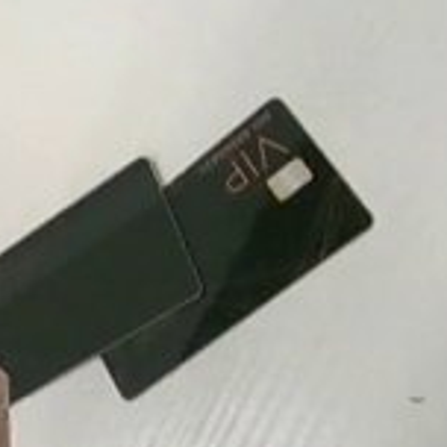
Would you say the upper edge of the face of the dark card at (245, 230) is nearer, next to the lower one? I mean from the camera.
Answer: no
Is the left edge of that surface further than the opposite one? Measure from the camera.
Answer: yes
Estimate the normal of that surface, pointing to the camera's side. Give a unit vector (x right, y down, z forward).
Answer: [-0.45, -0.33, -0.83]
